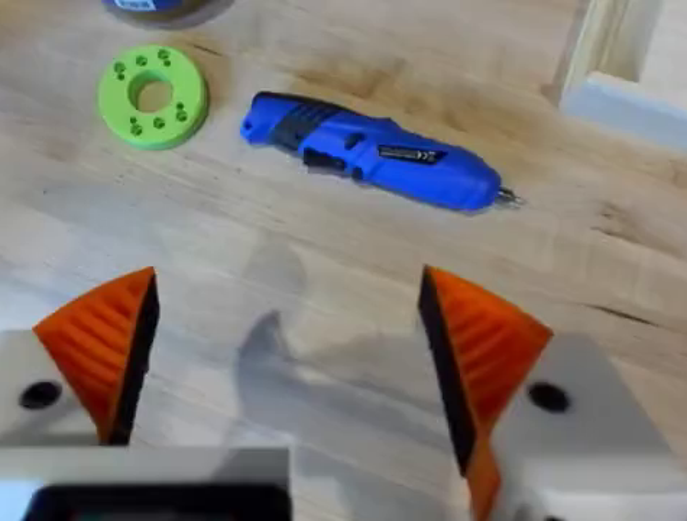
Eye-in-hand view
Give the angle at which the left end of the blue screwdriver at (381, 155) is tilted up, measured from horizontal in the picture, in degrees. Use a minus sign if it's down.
20
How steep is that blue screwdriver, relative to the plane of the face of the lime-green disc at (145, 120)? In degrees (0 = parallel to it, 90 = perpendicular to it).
4°.
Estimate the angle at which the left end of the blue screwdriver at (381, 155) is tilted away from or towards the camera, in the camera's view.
3° away from the camera.
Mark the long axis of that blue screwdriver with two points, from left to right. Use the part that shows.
(247, 107) and (522, 206)
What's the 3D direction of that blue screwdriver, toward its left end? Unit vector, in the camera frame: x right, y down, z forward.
x=-0.93, y=-0.37, z=0.04
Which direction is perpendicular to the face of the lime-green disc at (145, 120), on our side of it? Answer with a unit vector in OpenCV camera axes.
x=0.08, y=-0.13, z=-0.99
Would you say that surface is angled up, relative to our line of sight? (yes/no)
Yes.
